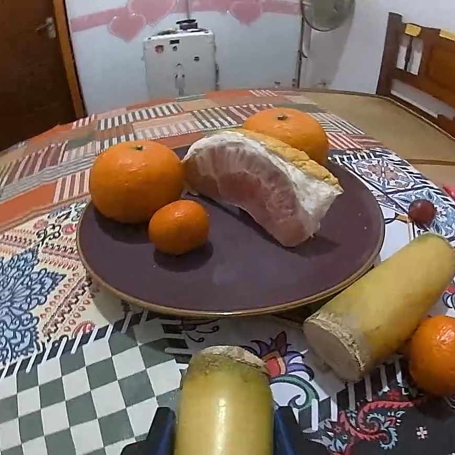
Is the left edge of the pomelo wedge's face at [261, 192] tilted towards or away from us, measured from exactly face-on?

away from us

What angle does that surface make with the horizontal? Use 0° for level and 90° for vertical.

80 deg

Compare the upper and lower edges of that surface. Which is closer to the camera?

the upper edge

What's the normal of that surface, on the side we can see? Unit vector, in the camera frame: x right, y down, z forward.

[-0.71, 0.29, -0.64]

